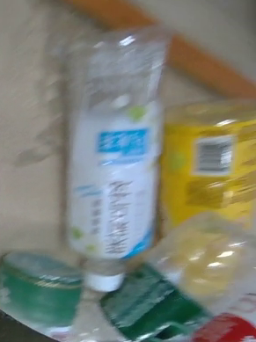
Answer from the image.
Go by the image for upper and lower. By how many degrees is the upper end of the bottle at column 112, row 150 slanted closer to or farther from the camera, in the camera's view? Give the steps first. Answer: Ends: upper column 117, row 31; lower column 107, row 261
Axis, lower to upper (right, down, forward): (0.03, -0.97, -0.23)
Result: 11° closer.
